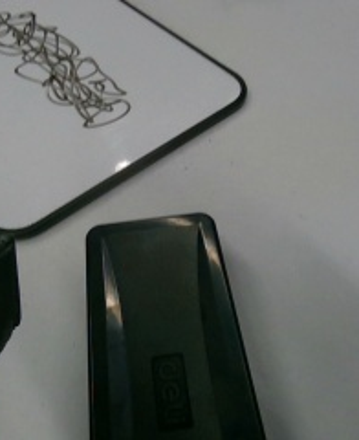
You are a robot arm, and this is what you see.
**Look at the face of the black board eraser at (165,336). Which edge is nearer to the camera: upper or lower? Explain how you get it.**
Normal (right, down, forward): [-0.01, -0.55, -0.84]
Result: The lower edge

